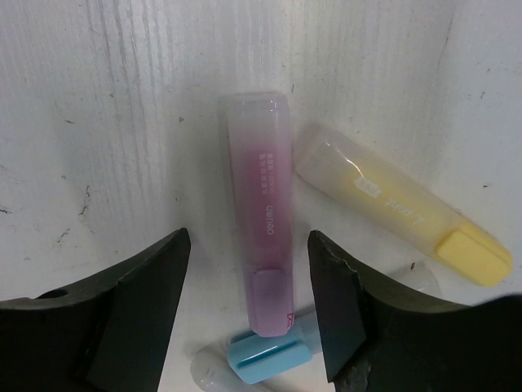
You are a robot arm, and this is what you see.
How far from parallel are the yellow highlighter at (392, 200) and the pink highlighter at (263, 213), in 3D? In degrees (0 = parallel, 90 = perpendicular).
54°.
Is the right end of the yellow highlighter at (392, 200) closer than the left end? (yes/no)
No.
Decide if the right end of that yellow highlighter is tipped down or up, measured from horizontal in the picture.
Down.
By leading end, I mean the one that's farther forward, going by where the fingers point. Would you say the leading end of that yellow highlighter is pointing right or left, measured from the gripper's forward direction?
Left.
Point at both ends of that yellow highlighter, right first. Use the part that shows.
(507, 275) and (299, 139)
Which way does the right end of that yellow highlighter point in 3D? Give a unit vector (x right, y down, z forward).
x=0.85, y=0.50, z=0.19
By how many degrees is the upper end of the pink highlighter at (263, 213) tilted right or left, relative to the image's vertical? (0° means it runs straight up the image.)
4° left.
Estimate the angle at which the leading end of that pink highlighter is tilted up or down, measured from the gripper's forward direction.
62° up.
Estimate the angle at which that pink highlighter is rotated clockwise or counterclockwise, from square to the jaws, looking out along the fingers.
5° counterclockwise.
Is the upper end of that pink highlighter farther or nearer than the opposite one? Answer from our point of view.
Nearer.
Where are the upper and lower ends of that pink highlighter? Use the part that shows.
(255, 93) and (271, 336)
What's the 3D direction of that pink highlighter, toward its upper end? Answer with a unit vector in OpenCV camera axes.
x=-0.06, y=-0.93, z=-0.37
